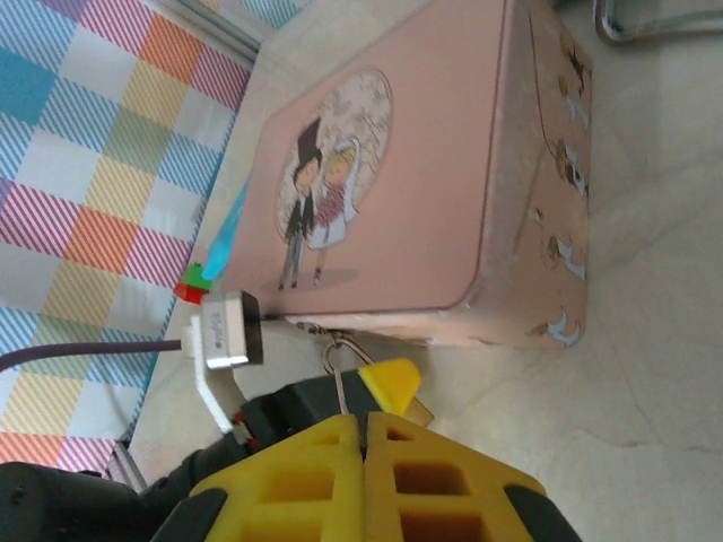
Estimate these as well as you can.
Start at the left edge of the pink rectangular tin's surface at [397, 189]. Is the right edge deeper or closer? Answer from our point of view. closer
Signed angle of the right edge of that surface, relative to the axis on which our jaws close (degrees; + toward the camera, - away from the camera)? 49
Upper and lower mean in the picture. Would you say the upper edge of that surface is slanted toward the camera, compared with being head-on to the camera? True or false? false
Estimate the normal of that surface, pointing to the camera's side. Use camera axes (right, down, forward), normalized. (-0.75, -0.29, -0.59)
